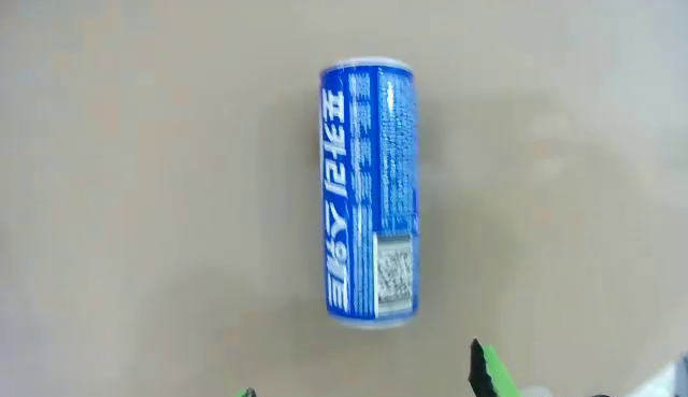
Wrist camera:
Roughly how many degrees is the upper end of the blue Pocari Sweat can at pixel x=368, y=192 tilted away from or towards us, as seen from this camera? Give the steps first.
Ends: upper x=362, y=58; lower x=372, y=327
Axis, lower to upper (right, down, forward): (-0.04, -1.00, -0.01)
Result: 0 degrees.
